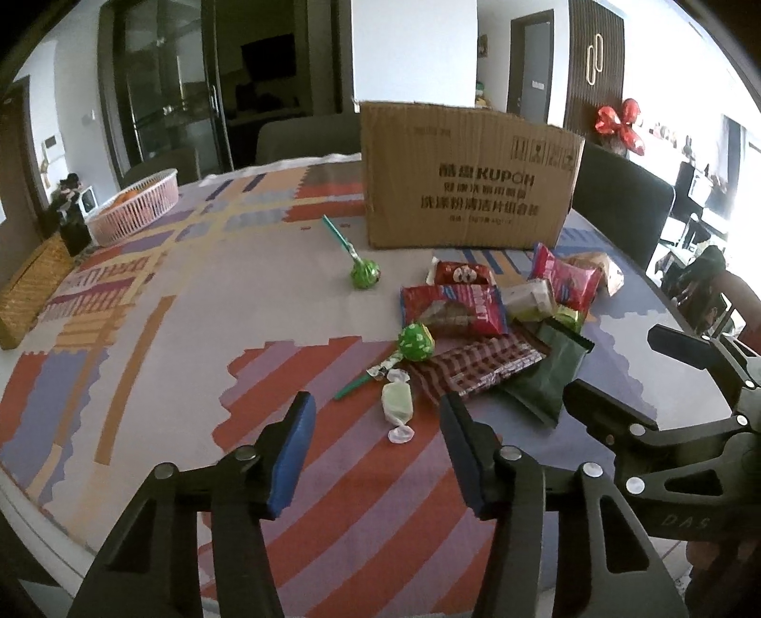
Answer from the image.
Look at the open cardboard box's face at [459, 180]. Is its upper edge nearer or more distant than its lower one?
Nearer
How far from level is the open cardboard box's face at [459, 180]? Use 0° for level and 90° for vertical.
90°
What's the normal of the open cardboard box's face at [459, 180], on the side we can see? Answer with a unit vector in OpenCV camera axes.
x=0.06, y=0.68, z=-0.73
